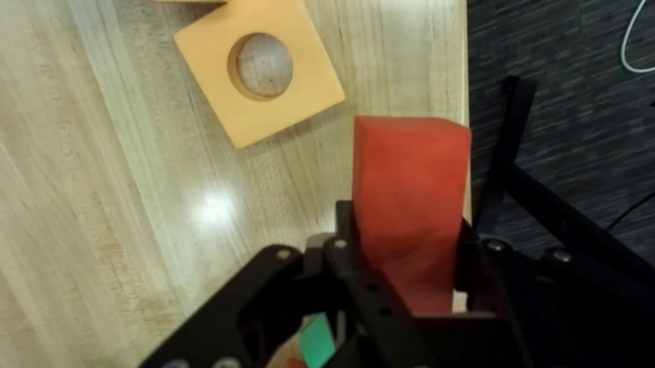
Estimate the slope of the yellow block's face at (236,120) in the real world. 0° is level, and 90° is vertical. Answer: 1 degree
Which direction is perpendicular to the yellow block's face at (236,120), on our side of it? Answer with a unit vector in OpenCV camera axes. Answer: (-0.02, 0.37, -0.93)
